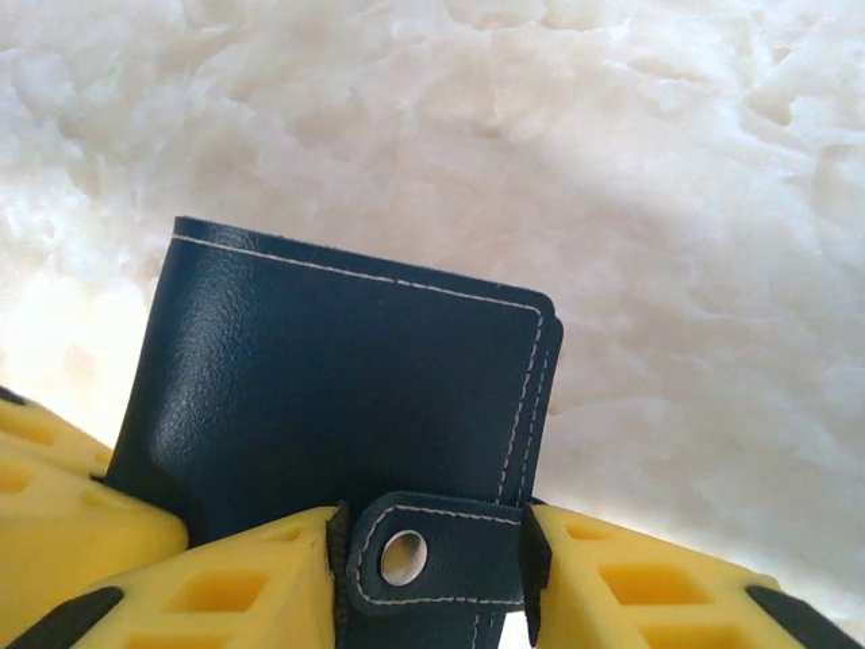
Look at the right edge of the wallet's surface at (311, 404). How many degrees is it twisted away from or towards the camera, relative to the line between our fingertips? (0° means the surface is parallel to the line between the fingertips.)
Away from the camera by 12°.
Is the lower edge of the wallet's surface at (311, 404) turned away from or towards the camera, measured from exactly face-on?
Away from the camera.
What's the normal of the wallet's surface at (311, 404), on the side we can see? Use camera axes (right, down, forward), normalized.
(0.20, 0.08, -0.98)
